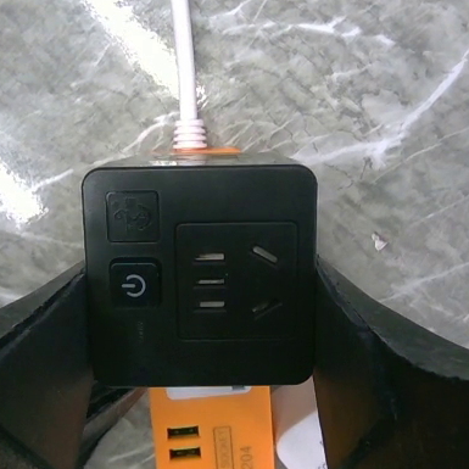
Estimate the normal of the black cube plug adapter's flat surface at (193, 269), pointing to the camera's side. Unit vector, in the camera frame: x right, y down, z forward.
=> [0.03, 0.19, -0.98]
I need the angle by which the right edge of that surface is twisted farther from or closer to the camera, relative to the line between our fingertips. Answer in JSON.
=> {"direction": "farther", "degrees": 1}
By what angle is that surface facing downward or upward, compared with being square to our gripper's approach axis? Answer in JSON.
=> {"direction": "up", "degrees": 43}
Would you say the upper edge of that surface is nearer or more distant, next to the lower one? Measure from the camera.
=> Nearer
